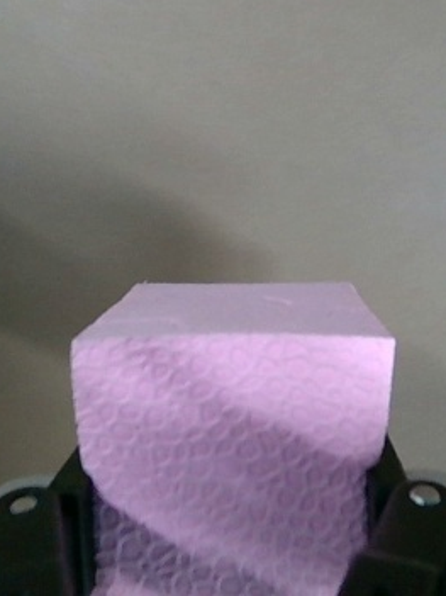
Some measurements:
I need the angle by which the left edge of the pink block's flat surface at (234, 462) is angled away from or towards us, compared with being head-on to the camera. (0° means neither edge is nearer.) away by 3 degrees
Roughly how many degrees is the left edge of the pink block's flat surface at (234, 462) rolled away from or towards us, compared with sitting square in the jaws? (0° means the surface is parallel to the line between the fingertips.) 0 degrees
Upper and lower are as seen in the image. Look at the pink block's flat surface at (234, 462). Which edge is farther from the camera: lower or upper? lower
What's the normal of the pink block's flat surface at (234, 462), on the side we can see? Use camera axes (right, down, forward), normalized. x=-0.08, y=0.24, z=-0.97
